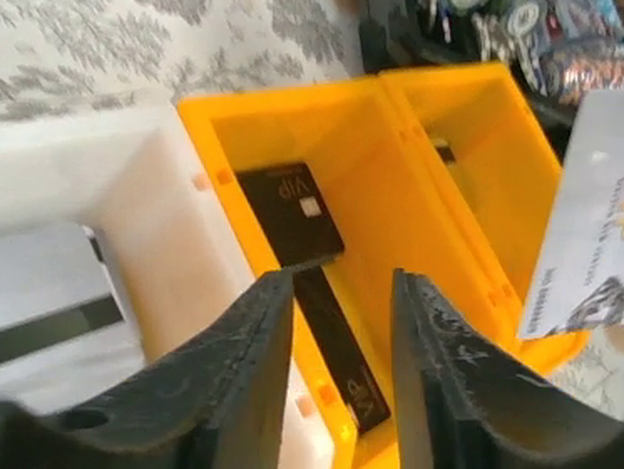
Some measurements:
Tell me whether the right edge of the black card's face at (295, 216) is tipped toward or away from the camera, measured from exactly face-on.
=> away from the camera
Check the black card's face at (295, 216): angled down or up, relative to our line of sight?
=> up
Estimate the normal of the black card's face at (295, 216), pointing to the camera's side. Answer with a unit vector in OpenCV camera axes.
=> [0.54, -0.35, -0.76]
